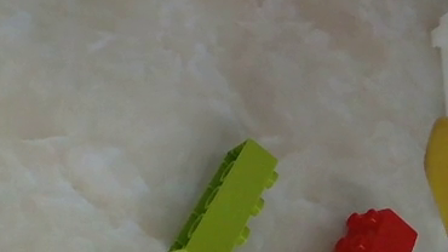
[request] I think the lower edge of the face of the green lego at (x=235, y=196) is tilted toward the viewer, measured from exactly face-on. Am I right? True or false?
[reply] true
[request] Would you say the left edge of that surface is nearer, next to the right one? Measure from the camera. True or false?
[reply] true
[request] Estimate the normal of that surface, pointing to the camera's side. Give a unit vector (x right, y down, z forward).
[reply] x=0.35, y=-0.27, z=-0.90
